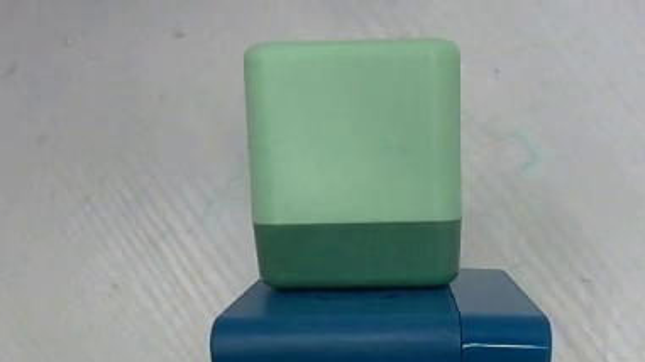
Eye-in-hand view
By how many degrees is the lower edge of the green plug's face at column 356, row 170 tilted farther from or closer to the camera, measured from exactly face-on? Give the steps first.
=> Normal (right, down, forward): x=-0.11, y=-0.05, z=-0.99
Result: 4° closer to the camera
